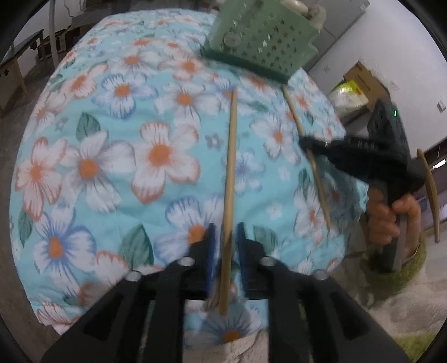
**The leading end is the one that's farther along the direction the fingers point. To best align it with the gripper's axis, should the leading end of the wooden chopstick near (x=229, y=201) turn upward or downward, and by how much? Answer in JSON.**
{"turn": "down", "degrees": 53}

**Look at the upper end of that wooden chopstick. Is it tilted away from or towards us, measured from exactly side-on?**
Away.

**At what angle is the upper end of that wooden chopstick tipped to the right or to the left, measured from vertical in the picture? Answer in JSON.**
{"direction": "right", "degrees": 3}

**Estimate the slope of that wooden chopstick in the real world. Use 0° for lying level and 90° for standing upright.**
1°.

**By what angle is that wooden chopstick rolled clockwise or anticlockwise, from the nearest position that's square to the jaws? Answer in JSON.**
{"direction": "clockwise", "degrees": 4}

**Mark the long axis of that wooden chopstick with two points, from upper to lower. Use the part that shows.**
(x=234, y=86) and (x=222, y=315)

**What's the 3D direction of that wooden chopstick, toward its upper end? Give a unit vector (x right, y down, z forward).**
(0.06, -0.91, 0.40)

